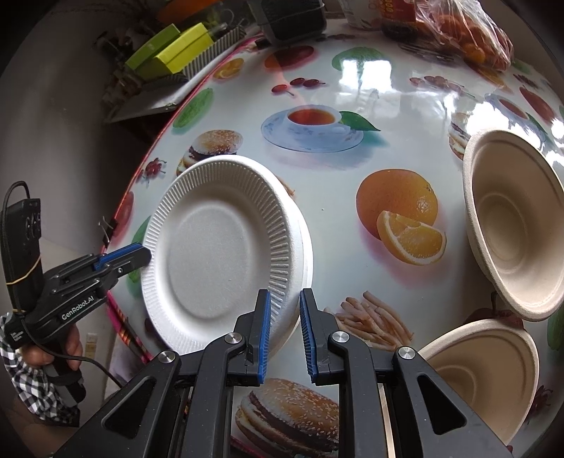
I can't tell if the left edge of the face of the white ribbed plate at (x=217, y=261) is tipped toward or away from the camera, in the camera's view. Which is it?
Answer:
Away from the camera.
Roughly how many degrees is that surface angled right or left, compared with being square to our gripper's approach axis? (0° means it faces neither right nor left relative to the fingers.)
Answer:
Left by 25°.
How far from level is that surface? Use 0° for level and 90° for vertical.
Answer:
7°.
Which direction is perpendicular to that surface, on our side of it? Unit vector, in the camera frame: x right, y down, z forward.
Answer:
x=-0.39, y=-0.20, z=-0.90
